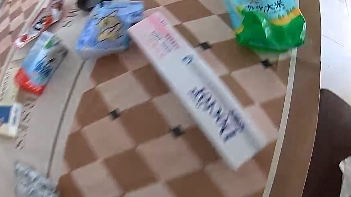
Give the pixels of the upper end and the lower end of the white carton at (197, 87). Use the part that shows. (141, 18) and (250, 159)
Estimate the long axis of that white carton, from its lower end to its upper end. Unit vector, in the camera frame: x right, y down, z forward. (-0.54, -0.76, 0.35)
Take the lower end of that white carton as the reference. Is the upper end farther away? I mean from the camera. Yes
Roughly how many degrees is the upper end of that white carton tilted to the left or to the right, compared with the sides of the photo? Left by 38°
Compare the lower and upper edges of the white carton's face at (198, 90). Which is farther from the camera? Upper
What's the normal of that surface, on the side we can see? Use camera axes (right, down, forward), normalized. (-0.14, -0.33, -0.93)
